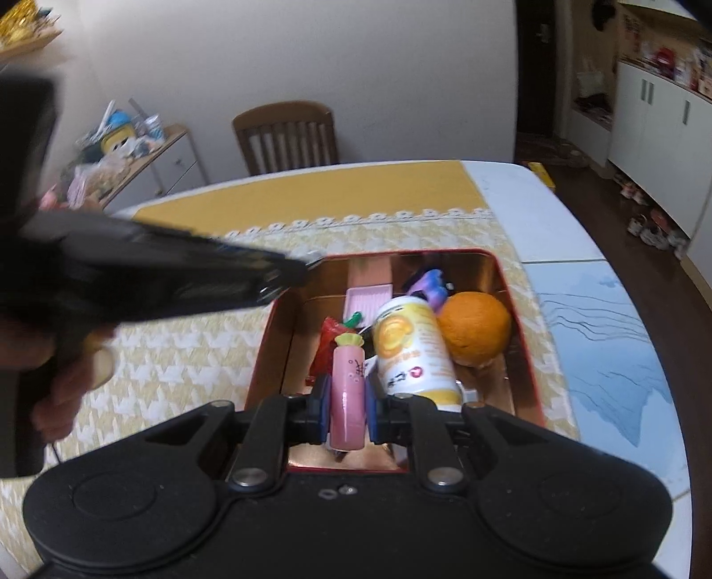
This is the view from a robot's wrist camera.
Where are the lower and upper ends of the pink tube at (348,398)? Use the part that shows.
(345,450) and (352,345)
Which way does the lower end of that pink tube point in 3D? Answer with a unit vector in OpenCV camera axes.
[-0.05, 0.73, -0.68]
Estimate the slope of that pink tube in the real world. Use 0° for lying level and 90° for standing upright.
2°
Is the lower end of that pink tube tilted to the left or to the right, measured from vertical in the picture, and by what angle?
4° to the left
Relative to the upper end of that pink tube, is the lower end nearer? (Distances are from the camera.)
Yes
